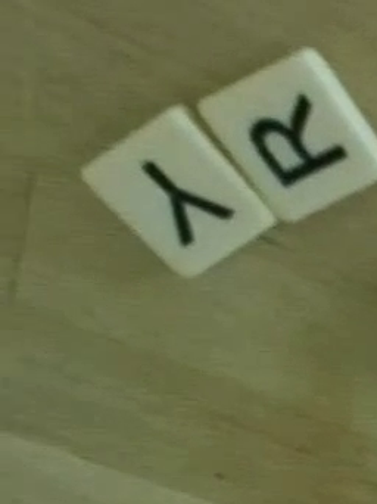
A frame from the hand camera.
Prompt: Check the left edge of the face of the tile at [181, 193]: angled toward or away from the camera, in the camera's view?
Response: away from the camera

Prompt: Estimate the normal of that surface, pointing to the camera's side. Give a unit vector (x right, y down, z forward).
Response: [-0.42, 0.31, -0.85]

